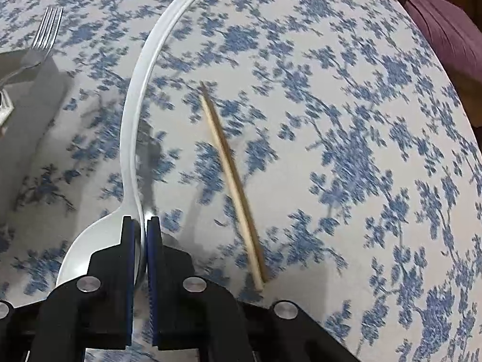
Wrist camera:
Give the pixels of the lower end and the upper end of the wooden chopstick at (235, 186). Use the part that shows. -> (263, 289) and (199, 83)
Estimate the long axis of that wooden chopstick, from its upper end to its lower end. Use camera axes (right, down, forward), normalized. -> (0.29, 0.85, -0.44)
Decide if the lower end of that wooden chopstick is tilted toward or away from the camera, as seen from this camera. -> Toward
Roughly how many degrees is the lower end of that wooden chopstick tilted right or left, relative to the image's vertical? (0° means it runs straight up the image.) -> Right by 17 deg
